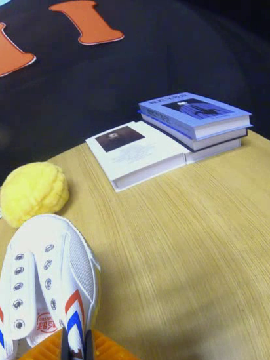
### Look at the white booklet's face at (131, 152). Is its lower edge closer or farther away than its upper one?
Closer

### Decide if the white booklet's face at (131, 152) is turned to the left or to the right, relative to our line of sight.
Left

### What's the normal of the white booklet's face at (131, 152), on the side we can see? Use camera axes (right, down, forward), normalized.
(-0.28, -0.75, -0.60)

